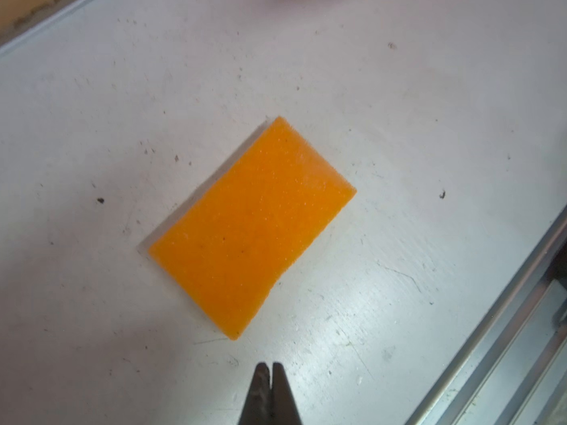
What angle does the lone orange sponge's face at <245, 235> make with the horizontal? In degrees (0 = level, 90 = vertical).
1 degree.
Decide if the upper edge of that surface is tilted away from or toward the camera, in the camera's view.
Away from the camera.
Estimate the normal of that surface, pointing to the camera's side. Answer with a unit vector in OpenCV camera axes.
[0.17, -0.23, -0.96]
